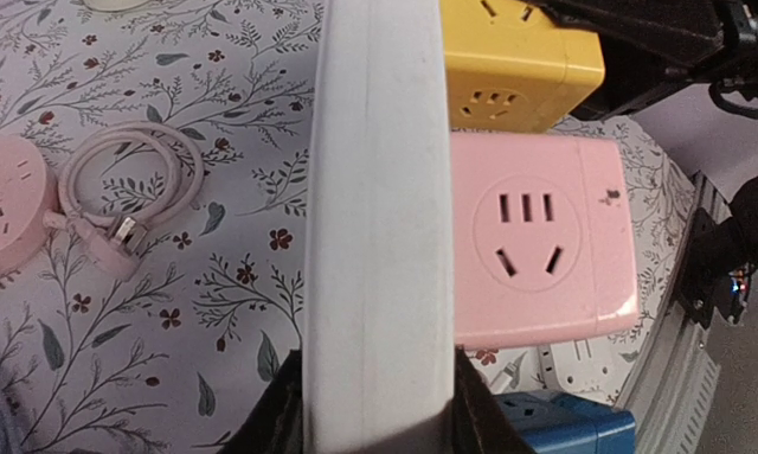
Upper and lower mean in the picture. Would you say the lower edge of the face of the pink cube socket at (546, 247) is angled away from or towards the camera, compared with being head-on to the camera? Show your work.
Normal (right, down, forward): x=0.03, y=-0.18, z=-0.98
Result: Towards.
